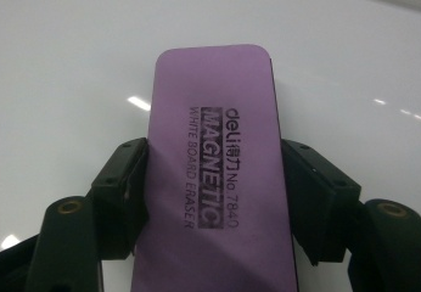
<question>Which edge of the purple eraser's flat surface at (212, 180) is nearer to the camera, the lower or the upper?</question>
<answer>The lower edge.</answer>
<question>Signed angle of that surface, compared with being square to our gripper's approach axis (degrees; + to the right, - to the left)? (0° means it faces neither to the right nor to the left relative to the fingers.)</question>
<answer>-9</answer>
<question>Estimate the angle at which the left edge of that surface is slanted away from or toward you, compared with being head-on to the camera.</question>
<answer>1° away from me.</answer>
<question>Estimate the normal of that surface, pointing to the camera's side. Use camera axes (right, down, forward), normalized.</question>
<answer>(-0.03, -0.35, -0.94)</answer>
